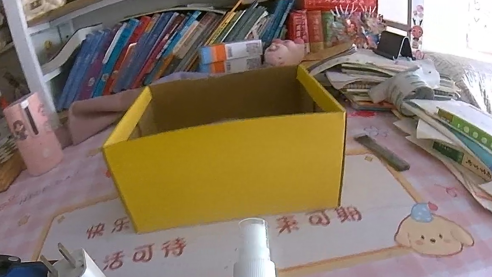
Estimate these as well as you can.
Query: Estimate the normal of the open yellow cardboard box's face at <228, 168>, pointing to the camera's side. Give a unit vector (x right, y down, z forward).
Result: (0.07, 0.44, -0.89)
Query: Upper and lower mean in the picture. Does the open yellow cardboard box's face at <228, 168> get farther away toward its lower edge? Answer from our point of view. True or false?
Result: true
